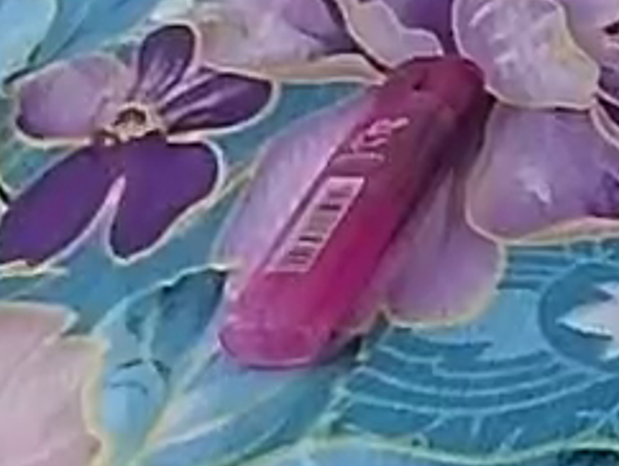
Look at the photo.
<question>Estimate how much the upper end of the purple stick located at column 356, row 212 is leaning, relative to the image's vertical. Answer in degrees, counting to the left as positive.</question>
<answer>-34</answer>
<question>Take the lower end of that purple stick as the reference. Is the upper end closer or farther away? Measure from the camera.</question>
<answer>farther away</answer>
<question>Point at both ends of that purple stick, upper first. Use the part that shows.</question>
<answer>column 465, row 56 and column 252, row 373</answer>
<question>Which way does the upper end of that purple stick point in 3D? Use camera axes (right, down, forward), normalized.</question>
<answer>(0.43, -0.62, 0.66)</answer>
